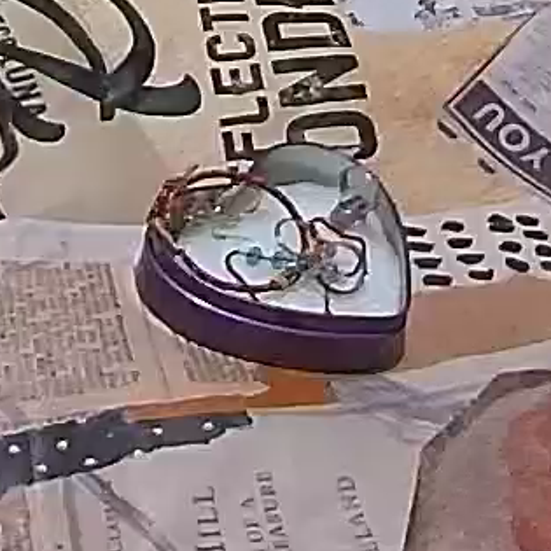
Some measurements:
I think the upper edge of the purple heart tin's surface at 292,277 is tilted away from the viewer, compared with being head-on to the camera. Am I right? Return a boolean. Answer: True
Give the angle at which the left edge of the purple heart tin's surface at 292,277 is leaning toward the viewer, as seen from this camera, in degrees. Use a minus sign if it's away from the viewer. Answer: 8
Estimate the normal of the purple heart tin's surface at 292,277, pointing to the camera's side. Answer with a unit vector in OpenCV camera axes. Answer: (0.10, -0.59, -0.80)
